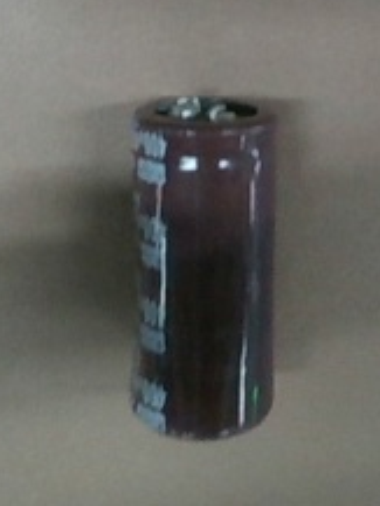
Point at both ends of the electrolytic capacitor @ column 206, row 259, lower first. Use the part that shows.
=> column 209, row 437 and column 204, row 98
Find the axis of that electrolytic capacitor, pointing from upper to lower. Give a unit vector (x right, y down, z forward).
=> x=0.02, y=0.94, z=0.35
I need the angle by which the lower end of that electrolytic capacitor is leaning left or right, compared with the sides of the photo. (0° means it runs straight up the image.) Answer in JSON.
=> {"direction": "right", "degrees": 1}
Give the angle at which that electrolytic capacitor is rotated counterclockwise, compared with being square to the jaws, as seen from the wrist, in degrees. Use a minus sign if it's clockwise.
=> 0
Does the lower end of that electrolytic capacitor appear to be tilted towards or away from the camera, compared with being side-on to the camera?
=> away
